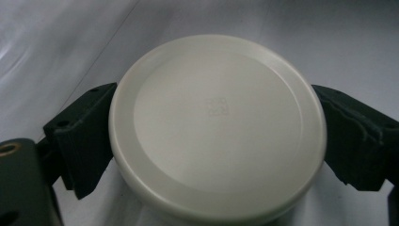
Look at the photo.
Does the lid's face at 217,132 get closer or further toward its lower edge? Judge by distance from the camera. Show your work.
Normal (right, down, forward): [0.01, -0.45, -0.89]
Result: Closer.
